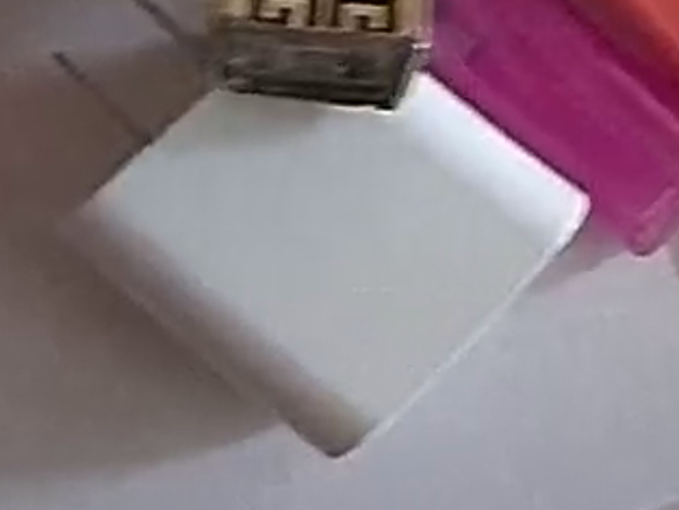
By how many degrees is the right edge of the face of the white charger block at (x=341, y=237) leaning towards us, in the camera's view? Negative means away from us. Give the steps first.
Normal (right, down, forward): (0.14, 0.06, -0.99)
Result: -8
